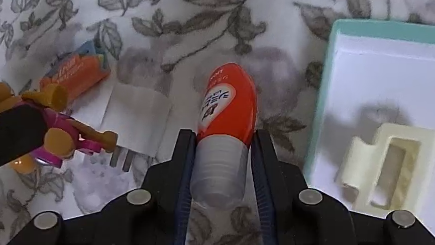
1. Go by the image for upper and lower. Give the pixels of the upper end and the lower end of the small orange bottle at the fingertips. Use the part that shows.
column 236, row 63 and column 213, row 207
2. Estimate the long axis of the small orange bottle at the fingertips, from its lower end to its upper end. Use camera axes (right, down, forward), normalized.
[0.14, -0.80, 0.59]
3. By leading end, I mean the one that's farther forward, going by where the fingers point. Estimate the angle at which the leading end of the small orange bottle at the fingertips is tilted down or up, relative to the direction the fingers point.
27 degrees up.
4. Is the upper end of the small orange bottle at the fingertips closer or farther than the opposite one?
Farther.
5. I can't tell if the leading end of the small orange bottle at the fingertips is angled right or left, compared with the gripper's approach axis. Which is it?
Right.
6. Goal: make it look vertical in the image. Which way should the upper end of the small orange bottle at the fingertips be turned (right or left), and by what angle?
Turn it 9 degrees left.
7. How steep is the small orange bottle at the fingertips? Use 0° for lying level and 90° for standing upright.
21 degrees.
